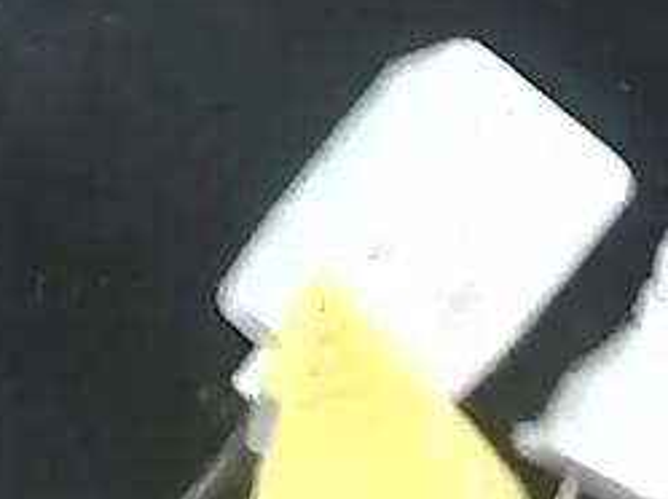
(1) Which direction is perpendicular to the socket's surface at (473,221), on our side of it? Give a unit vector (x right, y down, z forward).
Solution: x=0.37, y=-0.07, z=-0.93
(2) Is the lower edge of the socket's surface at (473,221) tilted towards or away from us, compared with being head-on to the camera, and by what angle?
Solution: towards us by 6°
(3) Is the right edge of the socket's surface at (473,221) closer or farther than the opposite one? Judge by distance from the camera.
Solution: farther
